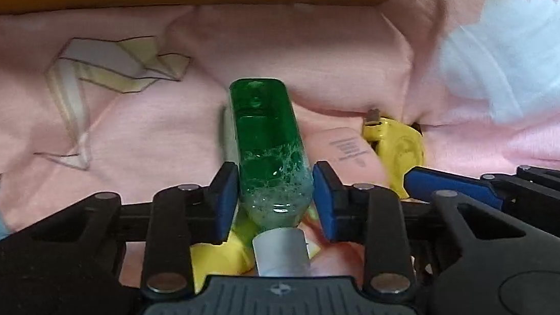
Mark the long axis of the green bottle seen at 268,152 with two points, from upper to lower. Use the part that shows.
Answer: 255,76 and 282,228
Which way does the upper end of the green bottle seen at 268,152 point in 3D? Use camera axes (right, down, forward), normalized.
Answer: x=-0.16, y=-0.85, z=0.50
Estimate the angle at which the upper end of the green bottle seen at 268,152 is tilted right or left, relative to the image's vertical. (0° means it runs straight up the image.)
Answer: 10 degrees left
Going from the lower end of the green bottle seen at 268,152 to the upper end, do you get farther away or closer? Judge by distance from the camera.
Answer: farther away
